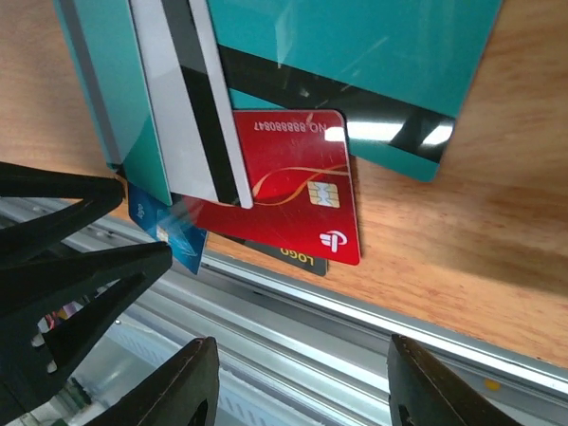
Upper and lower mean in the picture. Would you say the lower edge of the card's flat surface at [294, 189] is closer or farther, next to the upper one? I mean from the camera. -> Farther.
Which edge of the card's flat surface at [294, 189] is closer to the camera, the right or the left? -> Right.
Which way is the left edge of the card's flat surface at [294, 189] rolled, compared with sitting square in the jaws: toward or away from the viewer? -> Away.
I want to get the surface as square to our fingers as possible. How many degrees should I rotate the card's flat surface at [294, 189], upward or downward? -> Turn it up by 13°.
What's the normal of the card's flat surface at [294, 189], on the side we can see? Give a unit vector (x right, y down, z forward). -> x=-0.55, y=0.52, z=-0.65
